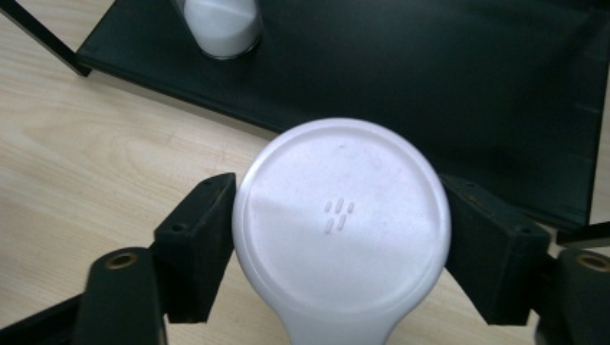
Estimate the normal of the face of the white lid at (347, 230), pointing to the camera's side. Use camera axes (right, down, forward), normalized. (-0.06, -0.32, -0.94)
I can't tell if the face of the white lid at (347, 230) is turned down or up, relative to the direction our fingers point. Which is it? up
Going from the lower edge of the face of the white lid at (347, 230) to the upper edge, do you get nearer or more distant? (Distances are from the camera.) more distant
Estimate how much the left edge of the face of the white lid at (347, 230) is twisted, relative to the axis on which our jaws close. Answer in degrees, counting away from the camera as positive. 4
